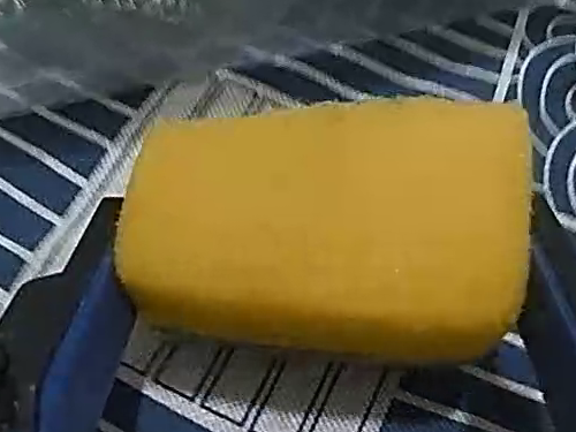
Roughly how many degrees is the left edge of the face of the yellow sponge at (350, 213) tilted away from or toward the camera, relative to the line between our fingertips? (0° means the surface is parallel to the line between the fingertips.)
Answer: 0°
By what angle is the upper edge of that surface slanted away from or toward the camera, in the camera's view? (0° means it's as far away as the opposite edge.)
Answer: 19° away from the camera
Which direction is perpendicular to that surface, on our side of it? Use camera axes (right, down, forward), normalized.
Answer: (-0.03, -0.32, -0.95)
